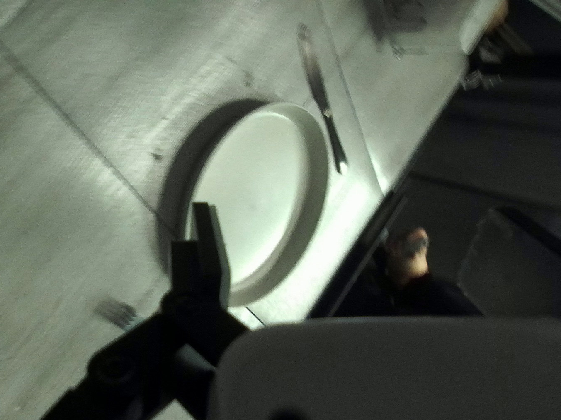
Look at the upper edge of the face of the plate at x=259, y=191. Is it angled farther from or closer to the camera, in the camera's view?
closer to the camera

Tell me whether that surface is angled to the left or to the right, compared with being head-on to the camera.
to the right

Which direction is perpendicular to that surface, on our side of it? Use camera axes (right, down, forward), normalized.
(0.78, 0.28, -0.56)

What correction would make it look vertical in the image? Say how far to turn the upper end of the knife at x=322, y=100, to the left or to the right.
turn it to the right by 17 degrees

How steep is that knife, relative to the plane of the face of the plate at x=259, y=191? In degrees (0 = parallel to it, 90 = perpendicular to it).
1 degree

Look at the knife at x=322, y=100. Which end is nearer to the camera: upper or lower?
the upper end

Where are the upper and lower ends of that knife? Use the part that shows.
x=298, y=25 and x=345, y=173

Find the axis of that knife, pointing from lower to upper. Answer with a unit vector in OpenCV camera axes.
(-0.30, -0.64, -0.71)

